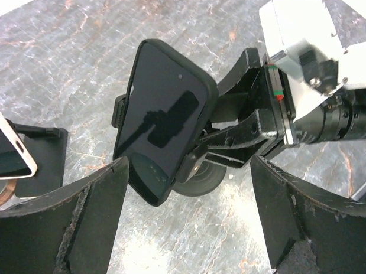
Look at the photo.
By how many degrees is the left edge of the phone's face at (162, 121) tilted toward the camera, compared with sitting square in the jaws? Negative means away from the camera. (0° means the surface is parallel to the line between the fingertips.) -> -35
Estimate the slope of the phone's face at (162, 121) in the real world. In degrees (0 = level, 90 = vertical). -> 54°
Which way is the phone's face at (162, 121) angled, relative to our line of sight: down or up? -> down
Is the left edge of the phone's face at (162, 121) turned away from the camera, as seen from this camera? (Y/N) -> Y
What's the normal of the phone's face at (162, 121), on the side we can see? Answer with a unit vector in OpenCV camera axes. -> (-0.61, 0.34, -0.71)
